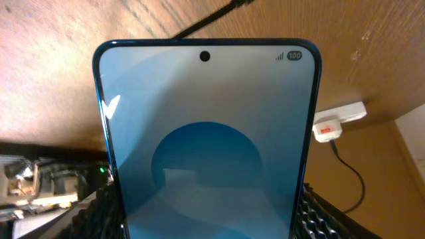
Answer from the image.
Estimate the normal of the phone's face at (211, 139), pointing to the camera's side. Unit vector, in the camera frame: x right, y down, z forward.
(-0.02, 0.31, -0.95)
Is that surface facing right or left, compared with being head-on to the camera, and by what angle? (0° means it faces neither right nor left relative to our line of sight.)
left by 2°
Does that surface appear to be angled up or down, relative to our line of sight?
down
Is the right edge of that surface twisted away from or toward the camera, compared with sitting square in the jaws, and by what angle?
toward by 1°
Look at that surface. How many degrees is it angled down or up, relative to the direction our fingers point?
up by 8°
